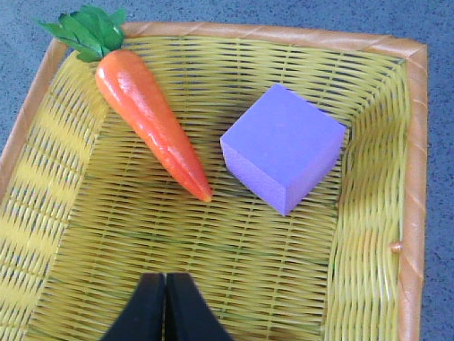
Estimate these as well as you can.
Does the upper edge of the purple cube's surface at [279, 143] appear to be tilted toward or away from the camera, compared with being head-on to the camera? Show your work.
Normal (right, down, forward): [-0.09, -0.40, -0.91]
Result: away from the camera
